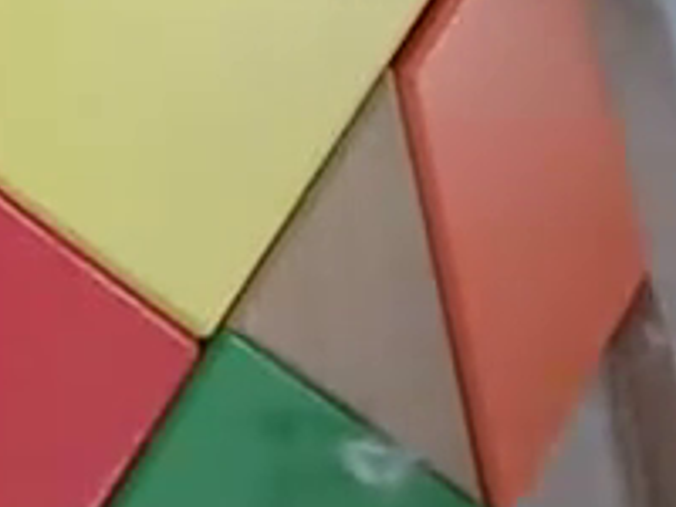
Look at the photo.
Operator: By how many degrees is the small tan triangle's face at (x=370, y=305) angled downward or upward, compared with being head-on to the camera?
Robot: 1° up.
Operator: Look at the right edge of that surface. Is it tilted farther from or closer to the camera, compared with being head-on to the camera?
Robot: Farther.
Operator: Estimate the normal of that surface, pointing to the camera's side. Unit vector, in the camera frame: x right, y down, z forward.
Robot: (0.48, -0.04, -0.88)
